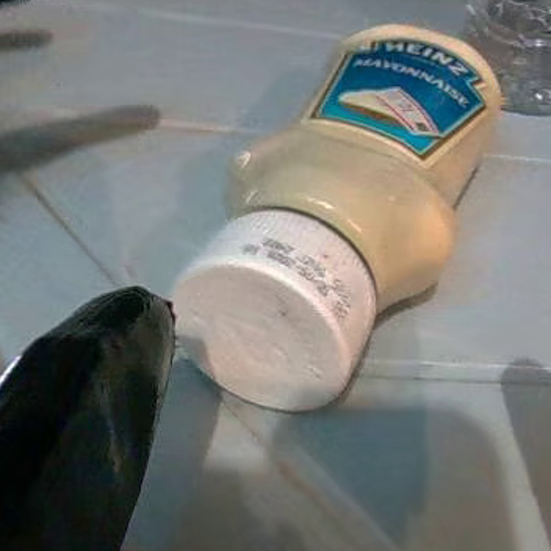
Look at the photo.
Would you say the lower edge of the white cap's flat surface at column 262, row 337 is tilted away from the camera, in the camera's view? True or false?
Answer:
True
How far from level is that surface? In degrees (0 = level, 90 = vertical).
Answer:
83 degrees
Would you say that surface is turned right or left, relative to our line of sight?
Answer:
Left
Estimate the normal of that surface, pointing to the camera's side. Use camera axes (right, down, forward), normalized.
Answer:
x=-0.37, y=0.48, z=-0.80
